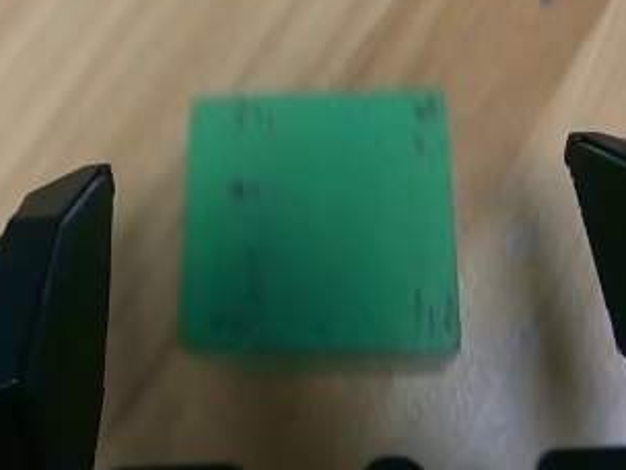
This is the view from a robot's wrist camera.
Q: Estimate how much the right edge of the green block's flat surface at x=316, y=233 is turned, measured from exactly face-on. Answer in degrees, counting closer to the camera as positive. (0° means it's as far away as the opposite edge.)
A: 3
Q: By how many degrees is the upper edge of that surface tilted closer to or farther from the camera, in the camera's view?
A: Farther from the camera by 13°.
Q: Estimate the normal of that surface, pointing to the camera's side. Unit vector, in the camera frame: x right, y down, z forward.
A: x=-0.06, y=-0.23, z=-0.97
